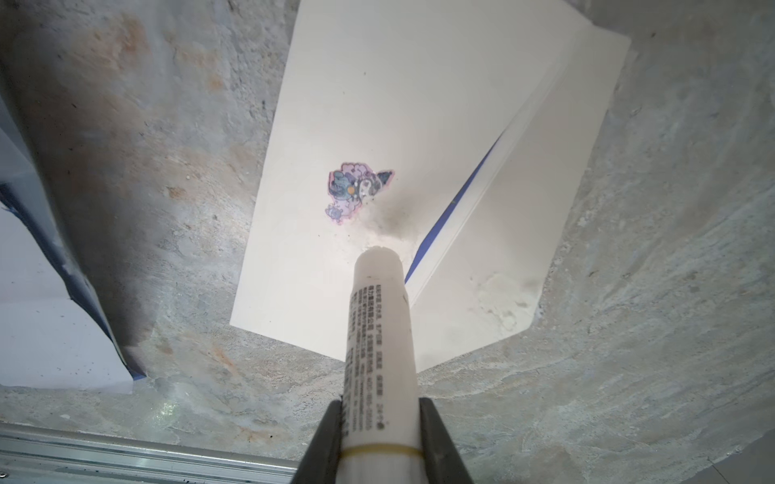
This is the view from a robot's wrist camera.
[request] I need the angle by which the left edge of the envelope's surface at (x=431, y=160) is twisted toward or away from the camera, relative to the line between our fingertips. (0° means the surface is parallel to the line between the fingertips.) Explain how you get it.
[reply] Normal (right, down, forward): (0.06, 0.47, -0.88)
Line between the fingertips: (1.00, 0.00, 0.06)
Result: 0 degrees
